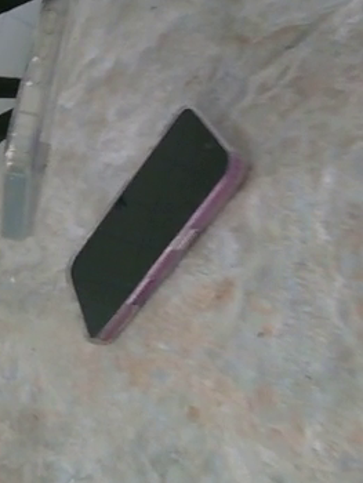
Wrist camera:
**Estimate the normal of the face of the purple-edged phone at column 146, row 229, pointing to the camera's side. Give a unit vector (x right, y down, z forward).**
(-0.72, -0.25, -0.65)

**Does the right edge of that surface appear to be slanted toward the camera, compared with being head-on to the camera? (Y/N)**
Y

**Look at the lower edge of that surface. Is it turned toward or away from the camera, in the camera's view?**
Toward.

